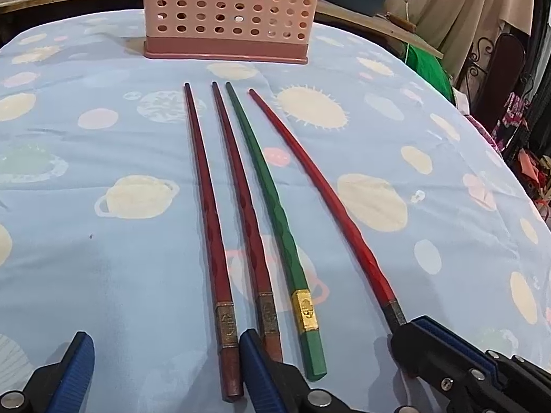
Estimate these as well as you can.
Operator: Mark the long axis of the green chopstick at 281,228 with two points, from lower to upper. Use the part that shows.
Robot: 318,380 and 226,82
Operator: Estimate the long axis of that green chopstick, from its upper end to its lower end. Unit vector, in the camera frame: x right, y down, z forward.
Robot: x=0.24, y=0.73, z=-0.64
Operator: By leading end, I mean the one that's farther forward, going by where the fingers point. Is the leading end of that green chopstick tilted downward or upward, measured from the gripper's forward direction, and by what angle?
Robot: 39 degrees upward.
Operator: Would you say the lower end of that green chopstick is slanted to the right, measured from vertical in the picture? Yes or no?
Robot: Yes.
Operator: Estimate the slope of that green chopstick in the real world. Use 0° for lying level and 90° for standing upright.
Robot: 1 degree.
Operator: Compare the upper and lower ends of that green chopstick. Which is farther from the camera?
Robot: The upper end.
